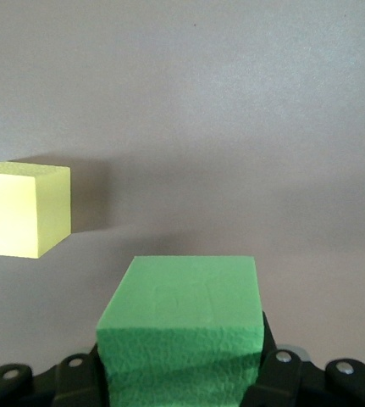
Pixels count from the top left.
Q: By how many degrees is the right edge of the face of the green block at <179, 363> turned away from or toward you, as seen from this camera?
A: toward by 6°
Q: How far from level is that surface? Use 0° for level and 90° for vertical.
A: 2°
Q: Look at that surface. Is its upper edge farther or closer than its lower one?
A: closer
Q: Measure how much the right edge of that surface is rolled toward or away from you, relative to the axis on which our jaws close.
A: 0°
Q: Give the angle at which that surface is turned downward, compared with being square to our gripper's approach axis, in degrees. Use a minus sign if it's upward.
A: 8
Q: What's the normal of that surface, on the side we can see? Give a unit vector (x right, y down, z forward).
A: x=-0.08, y=0.24, z=-0.97
